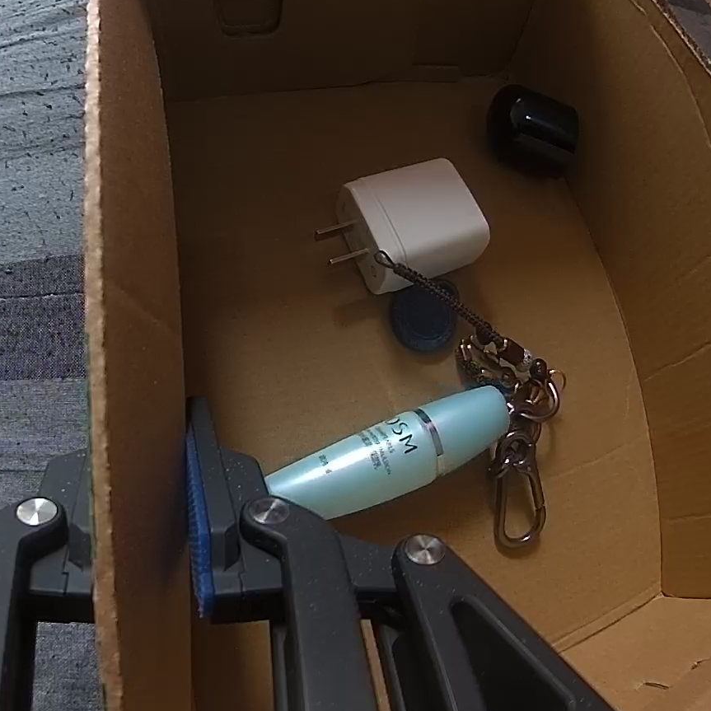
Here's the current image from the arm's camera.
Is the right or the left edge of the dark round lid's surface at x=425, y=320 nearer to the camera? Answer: the left edge
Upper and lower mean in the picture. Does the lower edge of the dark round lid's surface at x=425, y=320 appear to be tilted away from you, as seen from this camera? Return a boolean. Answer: false
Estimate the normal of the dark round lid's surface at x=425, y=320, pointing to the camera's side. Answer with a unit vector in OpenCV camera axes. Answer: (0.15, -0.23, -0.96)
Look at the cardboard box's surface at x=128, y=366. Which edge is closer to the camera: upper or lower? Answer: the lower edge
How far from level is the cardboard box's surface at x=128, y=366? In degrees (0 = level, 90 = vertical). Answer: 76°
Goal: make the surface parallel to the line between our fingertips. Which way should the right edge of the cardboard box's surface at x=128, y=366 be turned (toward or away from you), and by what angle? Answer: turn it 67° toward me
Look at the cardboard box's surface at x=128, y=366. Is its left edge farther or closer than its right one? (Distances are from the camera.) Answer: closer
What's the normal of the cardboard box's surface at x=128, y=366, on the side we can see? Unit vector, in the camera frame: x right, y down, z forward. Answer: (0.98, -0.18, 0.05)
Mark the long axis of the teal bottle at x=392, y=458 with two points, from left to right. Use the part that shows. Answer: x=271, y=504 and x=507, y=403
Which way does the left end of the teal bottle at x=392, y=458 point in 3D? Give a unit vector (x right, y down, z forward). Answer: (-0.90, 0.32, -0.29)
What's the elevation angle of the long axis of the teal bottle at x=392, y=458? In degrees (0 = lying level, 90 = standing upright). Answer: 2°
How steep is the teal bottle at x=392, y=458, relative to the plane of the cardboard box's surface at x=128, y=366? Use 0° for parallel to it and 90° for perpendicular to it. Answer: 73°
